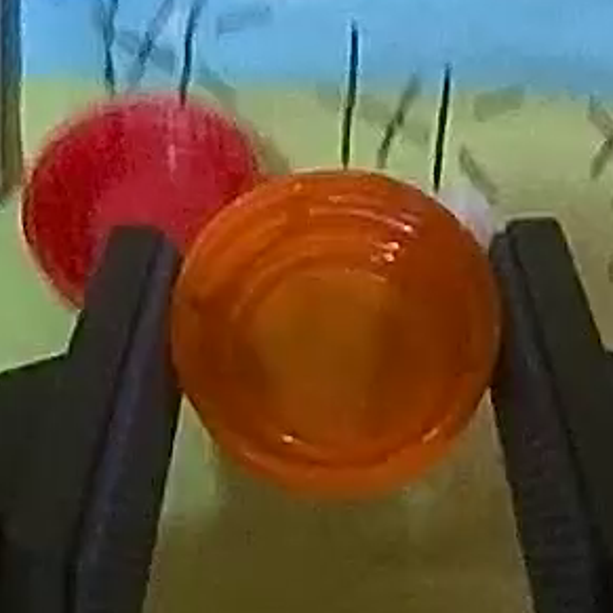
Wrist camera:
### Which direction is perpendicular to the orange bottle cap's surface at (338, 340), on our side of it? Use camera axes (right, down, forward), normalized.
x=-0.13, y=-0.09, z=-0.99

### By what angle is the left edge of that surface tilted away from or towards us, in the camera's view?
6 deg away.

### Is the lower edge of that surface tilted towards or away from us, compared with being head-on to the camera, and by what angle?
4 deg towards.

